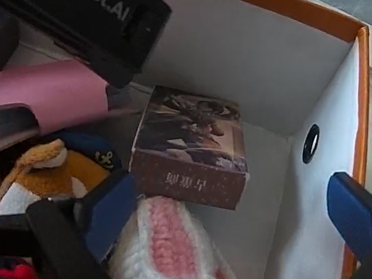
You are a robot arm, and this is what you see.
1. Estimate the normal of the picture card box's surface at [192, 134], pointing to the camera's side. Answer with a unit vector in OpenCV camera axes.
(0.17, -0.85, -0.50)
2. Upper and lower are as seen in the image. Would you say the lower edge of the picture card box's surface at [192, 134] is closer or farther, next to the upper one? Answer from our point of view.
Closer
